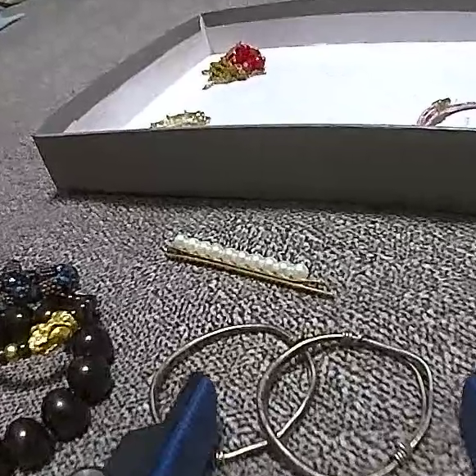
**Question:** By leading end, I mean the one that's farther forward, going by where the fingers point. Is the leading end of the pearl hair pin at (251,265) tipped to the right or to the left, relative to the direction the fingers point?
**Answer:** To the left.

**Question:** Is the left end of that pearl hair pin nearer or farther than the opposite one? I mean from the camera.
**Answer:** Farther.

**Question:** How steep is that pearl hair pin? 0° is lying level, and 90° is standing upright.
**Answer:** 1 degree.

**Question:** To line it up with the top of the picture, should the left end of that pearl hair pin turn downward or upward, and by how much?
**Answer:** Turn it 14 degrees downward.

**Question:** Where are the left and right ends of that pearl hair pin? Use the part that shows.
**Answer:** (166,243) and (336,287)

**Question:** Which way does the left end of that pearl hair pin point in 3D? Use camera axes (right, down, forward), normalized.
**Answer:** (-0.84, -0.19, 0.51)

